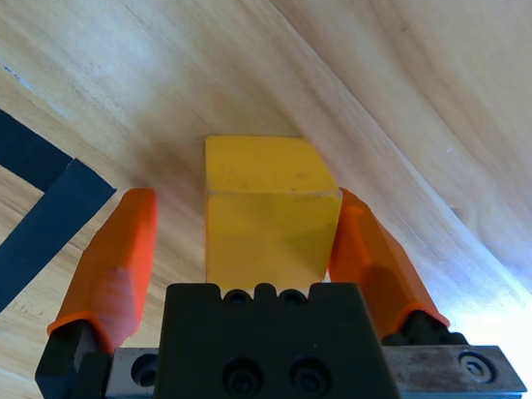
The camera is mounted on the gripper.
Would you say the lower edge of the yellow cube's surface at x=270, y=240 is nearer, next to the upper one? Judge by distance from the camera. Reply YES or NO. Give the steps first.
Normal (right, down, forward): x=0.14, y=0.55, z=-0.82
Result: NO

